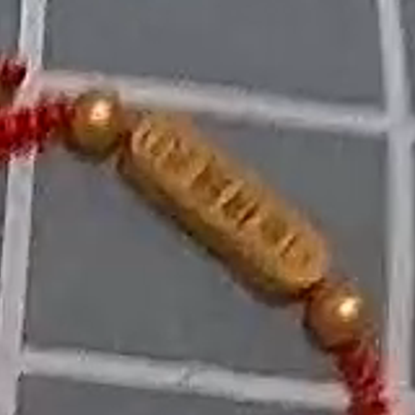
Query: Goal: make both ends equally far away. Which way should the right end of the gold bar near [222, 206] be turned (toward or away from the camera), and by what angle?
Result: turn it 1 deg away from the camera
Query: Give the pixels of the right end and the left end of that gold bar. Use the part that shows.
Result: [317, 287] and [127, 125]
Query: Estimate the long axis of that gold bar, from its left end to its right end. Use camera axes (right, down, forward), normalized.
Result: [0.76, 0.65, -0.03]
